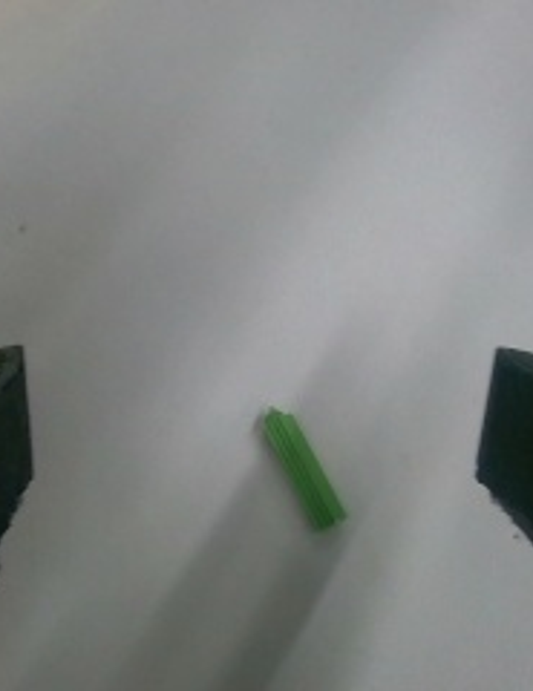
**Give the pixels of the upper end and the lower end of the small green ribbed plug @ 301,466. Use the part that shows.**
270,408 and 333,527

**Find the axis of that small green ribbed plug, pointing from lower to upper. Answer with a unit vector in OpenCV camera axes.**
(-0.46, -0.87, 0.16)

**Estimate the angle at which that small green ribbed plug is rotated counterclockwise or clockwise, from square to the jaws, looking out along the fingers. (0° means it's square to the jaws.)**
30 degrees counterclockwise

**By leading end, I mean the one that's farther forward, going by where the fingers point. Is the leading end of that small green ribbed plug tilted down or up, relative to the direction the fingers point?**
Up

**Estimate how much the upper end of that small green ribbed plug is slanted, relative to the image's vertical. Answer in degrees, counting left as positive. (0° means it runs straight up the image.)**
28

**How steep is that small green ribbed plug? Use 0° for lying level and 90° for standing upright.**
3 degrees

